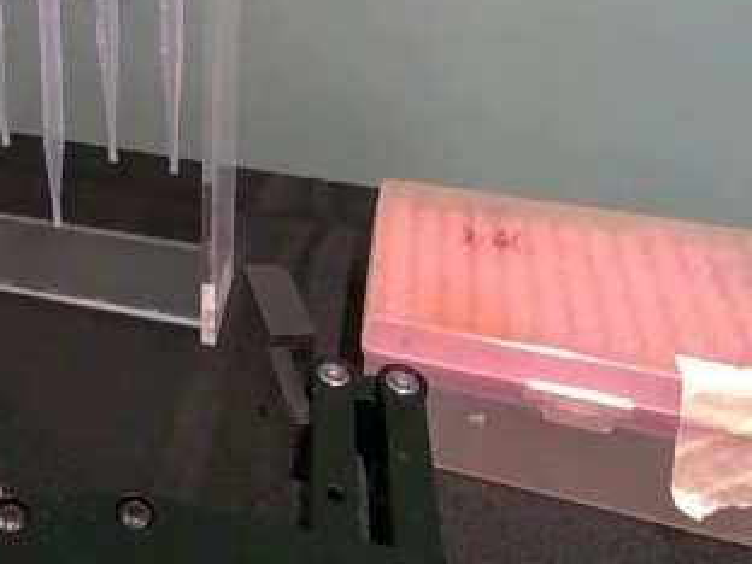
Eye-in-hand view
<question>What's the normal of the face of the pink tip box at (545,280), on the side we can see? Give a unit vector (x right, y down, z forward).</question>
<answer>[0.14, -0.74, -0.66]</answer>
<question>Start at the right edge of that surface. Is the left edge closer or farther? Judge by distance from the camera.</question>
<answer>Closer</answer>
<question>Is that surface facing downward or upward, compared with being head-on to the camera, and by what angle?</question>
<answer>Upward by 50°</answer>
